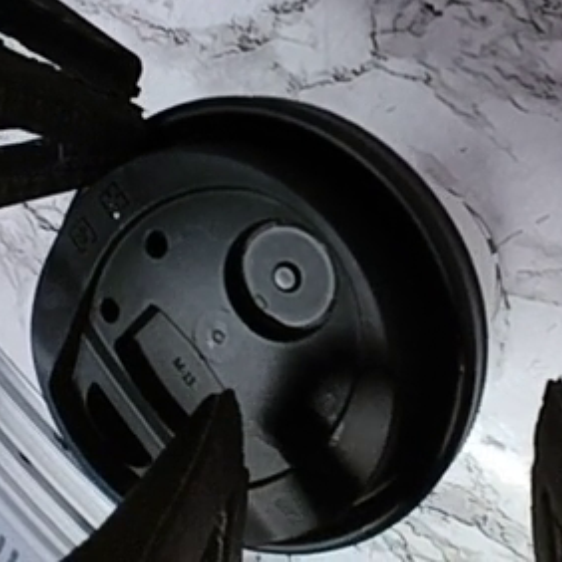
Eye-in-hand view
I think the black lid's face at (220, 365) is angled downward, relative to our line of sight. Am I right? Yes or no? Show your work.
Normal (right, down, forward): (-0.40, 0.17, -0.90)
Result: Yes.

